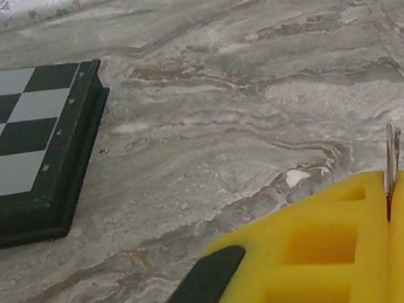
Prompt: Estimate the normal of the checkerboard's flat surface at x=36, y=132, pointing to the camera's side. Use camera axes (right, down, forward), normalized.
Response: x=-0.16, y=-0.66, z=-0.73

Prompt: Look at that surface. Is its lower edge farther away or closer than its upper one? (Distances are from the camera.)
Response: Closer.

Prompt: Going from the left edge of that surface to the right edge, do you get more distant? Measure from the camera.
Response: No.

